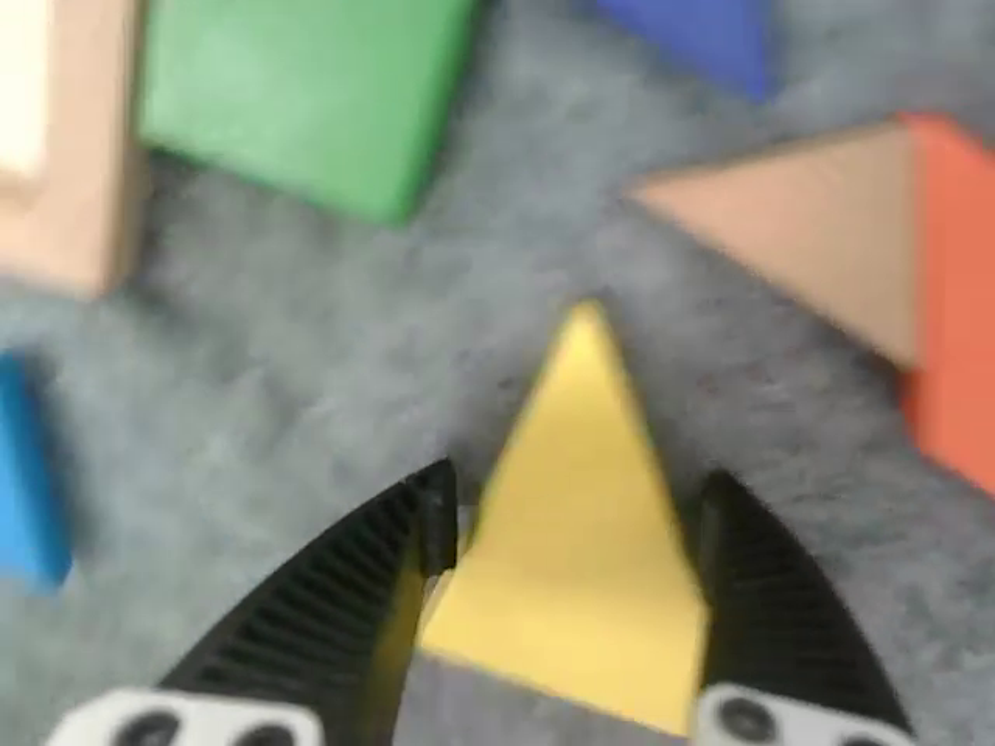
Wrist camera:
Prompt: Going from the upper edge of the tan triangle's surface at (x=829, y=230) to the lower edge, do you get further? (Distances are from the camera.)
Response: yes

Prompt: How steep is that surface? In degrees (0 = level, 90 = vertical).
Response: 3 deg

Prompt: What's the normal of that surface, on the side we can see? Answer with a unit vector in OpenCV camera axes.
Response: [-0.06, 0.42, -0.90]

